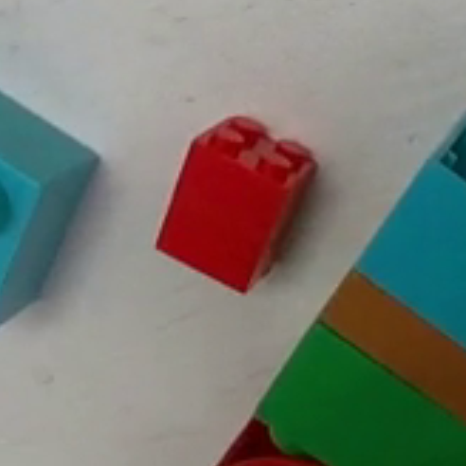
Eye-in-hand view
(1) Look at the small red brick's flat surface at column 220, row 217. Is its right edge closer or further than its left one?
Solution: closer
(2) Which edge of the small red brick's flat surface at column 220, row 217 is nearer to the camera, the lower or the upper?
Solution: upper
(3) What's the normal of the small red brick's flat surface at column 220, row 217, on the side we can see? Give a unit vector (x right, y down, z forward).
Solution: [-0.32, 0.28, -0.90]
